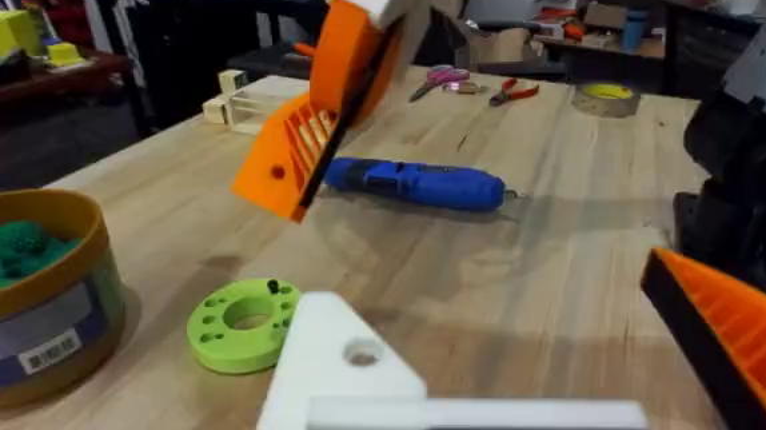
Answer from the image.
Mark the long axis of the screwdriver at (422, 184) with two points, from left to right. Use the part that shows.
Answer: (325, 170) and (518, 197)
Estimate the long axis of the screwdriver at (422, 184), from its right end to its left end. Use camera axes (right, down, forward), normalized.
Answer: x=-0.93, y=-0.15, z=0.35
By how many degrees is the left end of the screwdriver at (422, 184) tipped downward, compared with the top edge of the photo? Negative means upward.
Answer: -8
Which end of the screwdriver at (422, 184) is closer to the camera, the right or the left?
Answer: the right end
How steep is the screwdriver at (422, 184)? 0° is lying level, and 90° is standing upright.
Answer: 2 deg
